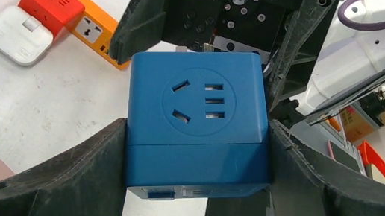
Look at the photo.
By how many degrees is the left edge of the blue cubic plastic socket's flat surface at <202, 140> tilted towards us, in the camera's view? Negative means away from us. 3
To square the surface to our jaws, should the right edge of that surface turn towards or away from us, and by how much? turn it 4° towards us
